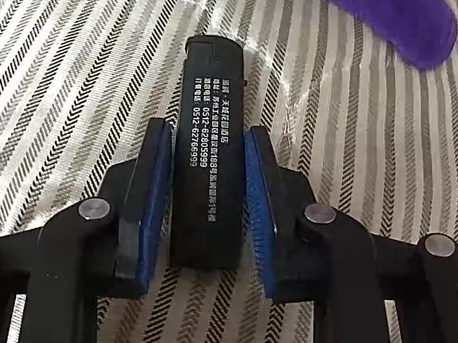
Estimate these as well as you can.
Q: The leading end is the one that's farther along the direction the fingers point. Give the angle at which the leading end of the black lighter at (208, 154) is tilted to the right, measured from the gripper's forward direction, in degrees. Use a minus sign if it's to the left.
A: 3
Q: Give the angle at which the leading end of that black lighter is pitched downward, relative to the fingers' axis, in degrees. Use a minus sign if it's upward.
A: -36
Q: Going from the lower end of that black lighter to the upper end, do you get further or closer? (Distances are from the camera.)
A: further
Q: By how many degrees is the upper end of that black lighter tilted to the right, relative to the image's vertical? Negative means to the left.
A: 3
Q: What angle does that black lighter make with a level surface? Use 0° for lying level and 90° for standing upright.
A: 0°
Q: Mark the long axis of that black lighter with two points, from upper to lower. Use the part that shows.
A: (214, 35) and (202, 271)
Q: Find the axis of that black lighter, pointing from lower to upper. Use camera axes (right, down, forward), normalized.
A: [0.02, -0.94, 0.34]
